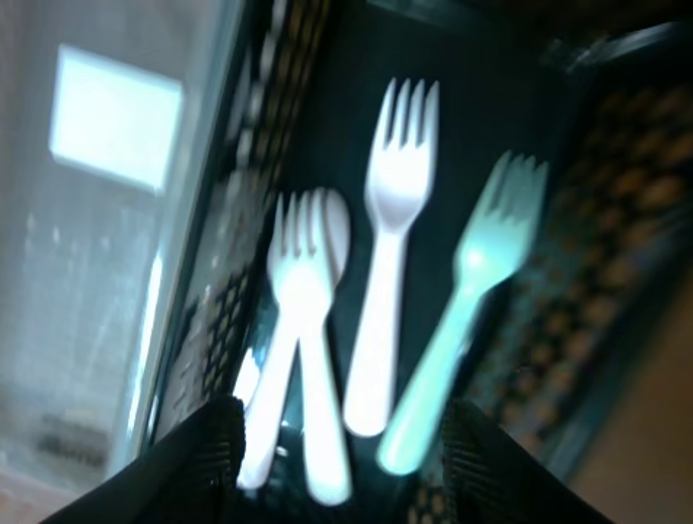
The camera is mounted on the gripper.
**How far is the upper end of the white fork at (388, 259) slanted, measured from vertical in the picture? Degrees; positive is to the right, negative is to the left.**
8

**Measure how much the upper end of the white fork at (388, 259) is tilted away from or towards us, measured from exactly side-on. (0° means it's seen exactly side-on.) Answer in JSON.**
{"direction": "towards", "degrees": 19}

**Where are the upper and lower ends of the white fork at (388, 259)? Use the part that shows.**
(413, 80) and (363, 436)

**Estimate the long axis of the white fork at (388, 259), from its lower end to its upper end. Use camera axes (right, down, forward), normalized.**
(0.11, -0.95, -0.29)

